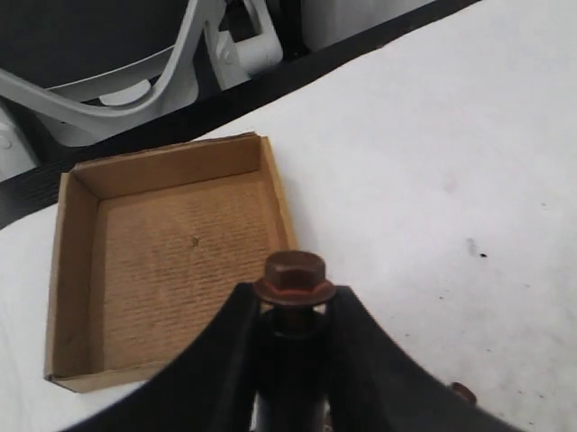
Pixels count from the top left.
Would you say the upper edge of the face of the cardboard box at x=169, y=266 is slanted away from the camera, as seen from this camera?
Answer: yep
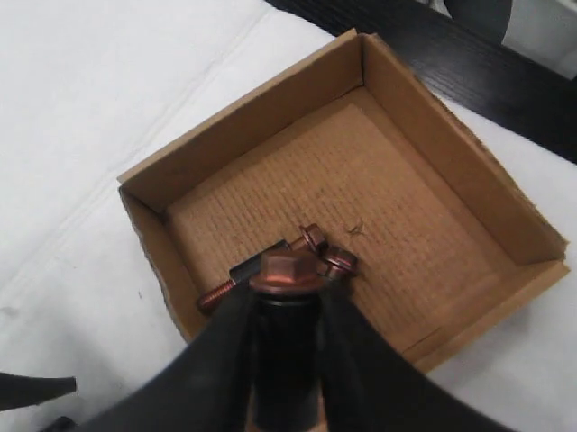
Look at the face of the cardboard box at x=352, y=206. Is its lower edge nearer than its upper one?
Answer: yep
